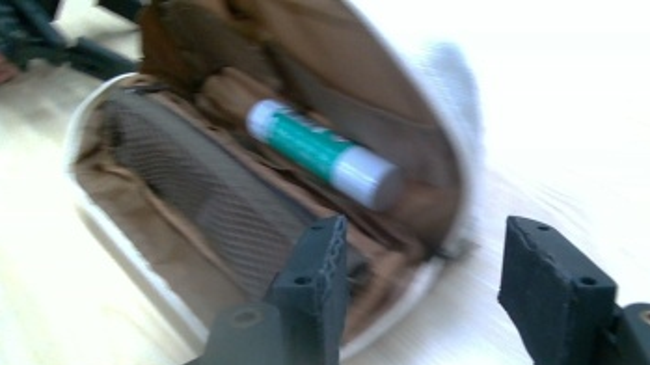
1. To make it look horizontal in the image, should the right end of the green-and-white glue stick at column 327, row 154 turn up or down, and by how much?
turn it up by 32 degrees
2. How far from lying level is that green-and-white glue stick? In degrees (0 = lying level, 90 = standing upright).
9 degrees
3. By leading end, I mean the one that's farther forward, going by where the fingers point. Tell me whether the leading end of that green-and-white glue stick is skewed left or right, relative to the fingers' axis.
left
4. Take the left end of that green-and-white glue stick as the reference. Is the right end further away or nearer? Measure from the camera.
nearer
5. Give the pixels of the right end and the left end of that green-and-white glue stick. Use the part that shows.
column 397, row 198 and column 252, row 107
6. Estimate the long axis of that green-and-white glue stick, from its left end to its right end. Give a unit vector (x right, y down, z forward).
[0.57, 0.40, -0.72]
